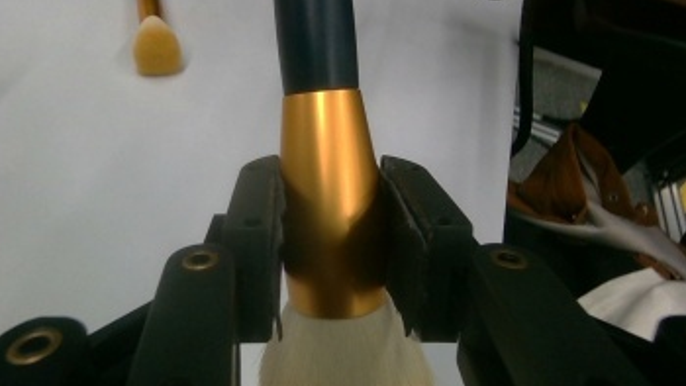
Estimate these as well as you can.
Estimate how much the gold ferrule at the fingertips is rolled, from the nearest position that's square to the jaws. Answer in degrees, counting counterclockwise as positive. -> 3
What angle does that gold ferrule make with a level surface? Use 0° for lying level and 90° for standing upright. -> 34 deg
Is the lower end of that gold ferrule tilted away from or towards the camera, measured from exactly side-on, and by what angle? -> away from the camera by 7 deg
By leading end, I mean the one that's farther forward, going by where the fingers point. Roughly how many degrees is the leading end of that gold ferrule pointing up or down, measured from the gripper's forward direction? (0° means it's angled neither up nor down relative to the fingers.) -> up by 74 deg
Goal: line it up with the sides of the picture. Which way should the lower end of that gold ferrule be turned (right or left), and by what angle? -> turn it left by 3 deg
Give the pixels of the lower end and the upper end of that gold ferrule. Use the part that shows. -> (x=337, y=318) and (x=326, y=91)
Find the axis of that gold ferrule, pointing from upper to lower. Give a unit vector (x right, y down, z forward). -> [0.04, 0.99, 0.10]
